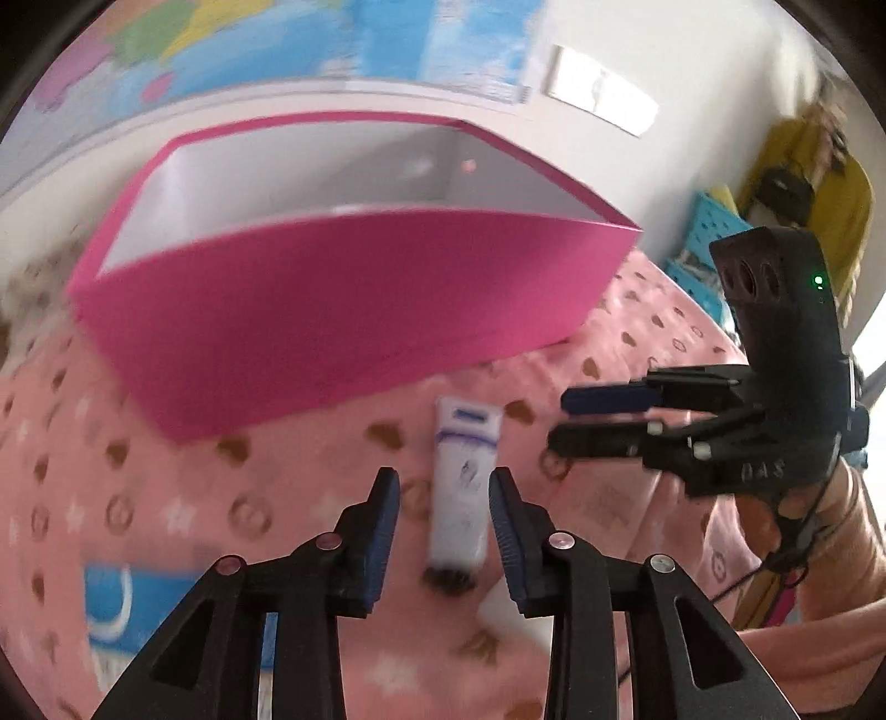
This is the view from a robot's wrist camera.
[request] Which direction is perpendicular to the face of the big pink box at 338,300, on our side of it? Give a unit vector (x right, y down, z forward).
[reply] x=0.44, y=0.73, z=-0.52
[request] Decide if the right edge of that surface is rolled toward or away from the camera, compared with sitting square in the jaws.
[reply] away
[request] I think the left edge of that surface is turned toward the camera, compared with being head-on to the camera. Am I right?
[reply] yes
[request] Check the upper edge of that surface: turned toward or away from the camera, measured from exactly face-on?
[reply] toward
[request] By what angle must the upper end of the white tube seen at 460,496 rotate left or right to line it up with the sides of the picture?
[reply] turn it left by 2°
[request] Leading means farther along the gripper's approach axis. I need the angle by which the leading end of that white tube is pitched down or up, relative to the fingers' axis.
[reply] up by 39°
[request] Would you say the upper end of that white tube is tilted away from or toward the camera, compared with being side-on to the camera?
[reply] away
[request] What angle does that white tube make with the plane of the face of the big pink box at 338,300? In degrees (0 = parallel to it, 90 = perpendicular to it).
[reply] 60°
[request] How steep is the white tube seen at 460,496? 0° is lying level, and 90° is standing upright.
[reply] 3°
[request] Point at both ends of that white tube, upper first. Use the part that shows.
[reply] 463,397 and 456,595
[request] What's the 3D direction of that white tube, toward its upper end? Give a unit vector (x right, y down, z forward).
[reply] x=0.05, y=-0.76, z=0.65
